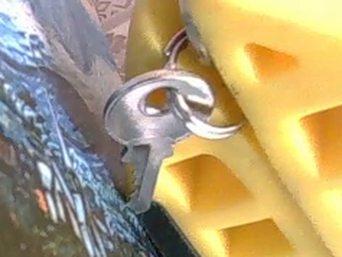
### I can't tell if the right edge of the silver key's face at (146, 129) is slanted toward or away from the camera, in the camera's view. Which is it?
toward

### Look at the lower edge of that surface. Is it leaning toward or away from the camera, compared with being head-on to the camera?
away

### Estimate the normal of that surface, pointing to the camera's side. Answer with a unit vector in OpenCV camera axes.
[-0.12, 0.58, -0.81]

